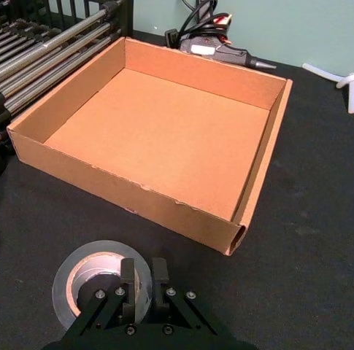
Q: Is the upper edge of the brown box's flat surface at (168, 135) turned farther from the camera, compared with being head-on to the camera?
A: yes
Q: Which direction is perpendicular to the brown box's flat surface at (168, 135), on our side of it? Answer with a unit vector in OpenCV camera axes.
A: [0.13, -0.66, -0.74]
